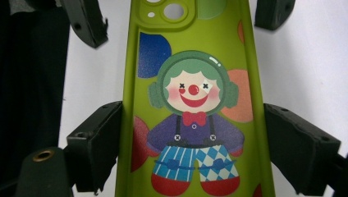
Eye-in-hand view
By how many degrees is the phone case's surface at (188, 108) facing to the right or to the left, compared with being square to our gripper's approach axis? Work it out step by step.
Normal (right, down, forward): x=-0.01, y=-0.26, z=-0.96
Fingers: x=-0.01, y=-0.29, z=0.96
Result: 1 deg left
